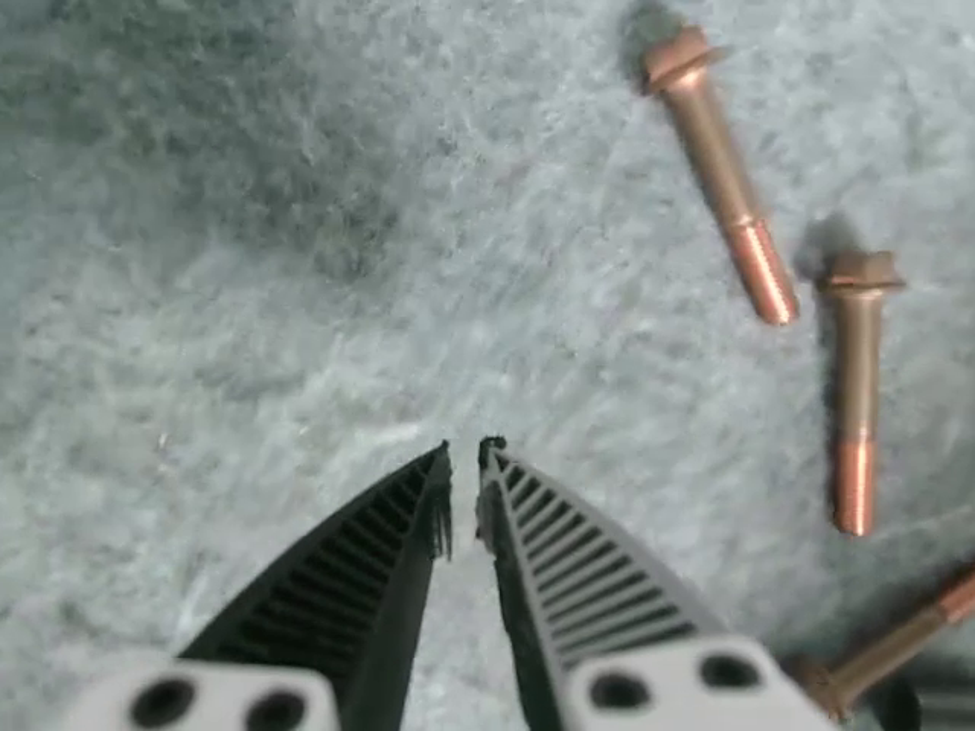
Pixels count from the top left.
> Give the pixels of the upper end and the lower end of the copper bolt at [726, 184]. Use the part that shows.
[666, 38] and [783, 324]
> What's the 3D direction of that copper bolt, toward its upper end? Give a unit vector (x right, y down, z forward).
(-0.45, -0.86, -0.22)
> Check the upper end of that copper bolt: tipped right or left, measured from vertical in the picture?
Left
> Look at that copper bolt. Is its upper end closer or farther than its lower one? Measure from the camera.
Closer
